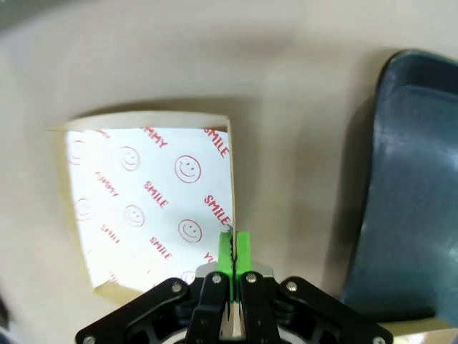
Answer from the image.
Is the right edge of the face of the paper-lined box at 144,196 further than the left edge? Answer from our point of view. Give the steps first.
Normal (right, down, forward): (-0.15, 0.27, -0.95)
Result: No.
